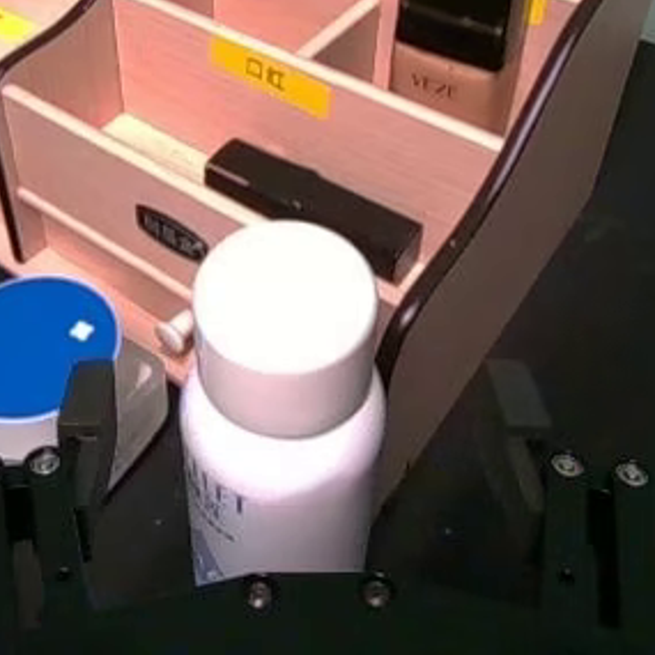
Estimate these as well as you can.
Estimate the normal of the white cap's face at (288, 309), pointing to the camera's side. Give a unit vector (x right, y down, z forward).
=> (0.03, -0.50, -0.87)
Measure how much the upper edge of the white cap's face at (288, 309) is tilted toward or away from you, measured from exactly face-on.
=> away from me by 31 degrees
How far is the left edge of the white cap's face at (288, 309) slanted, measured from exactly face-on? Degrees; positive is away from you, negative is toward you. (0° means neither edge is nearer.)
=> 0
